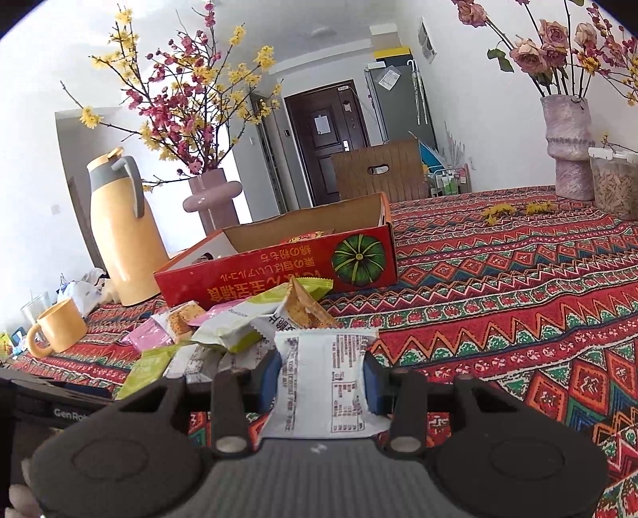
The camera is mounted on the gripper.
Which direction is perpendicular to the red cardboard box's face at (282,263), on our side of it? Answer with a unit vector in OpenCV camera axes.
[-0.16, 0.40, -0.90]
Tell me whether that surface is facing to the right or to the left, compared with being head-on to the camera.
To the left
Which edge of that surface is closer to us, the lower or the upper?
The upper edge
